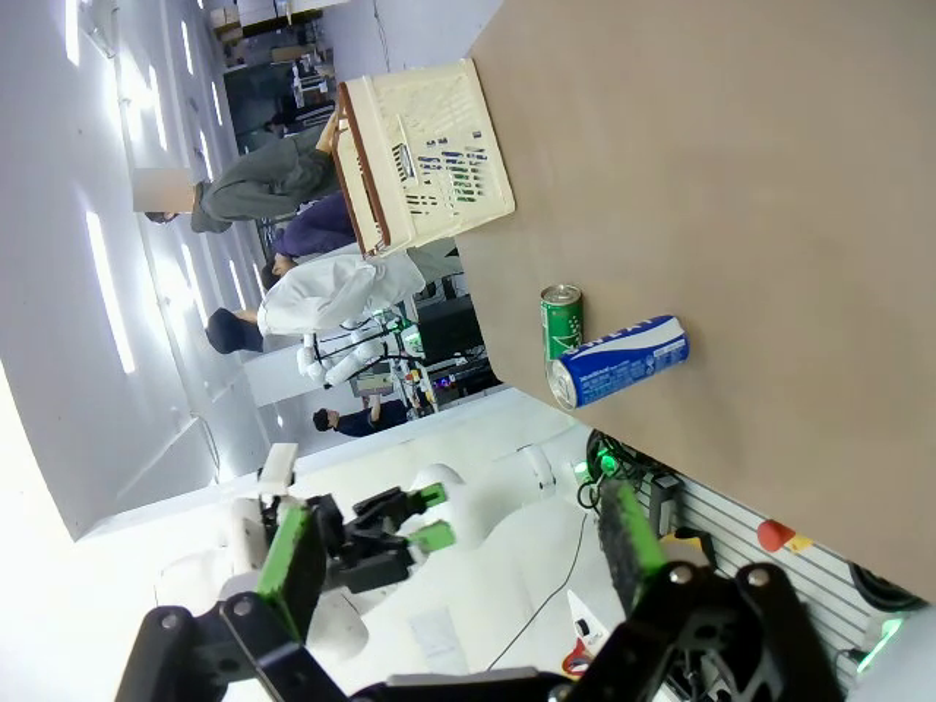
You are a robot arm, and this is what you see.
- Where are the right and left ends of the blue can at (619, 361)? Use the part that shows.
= (684, 331) and (553, 390)
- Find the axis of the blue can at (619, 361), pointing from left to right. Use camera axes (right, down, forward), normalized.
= [0.91, -0.36, 0.21]
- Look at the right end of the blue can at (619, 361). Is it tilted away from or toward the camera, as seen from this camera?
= away
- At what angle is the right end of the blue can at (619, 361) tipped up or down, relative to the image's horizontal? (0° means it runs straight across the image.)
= up by 24°
